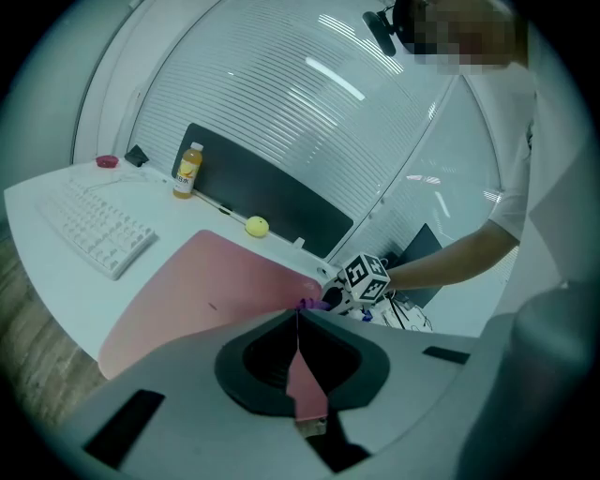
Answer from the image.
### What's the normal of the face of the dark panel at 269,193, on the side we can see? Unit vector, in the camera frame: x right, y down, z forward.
[0.08, 0.47, -0.88]

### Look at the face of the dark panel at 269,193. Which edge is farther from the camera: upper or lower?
Lower.

